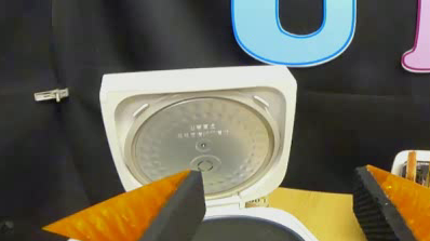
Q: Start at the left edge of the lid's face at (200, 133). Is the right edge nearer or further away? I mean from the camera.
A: further away
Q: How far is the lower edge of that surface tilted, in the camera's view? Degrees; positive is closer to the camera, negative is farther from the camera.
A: -36
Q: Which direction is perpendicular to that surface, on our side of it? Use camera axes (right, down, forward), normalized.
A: (0.20, 0.55, -0.81)
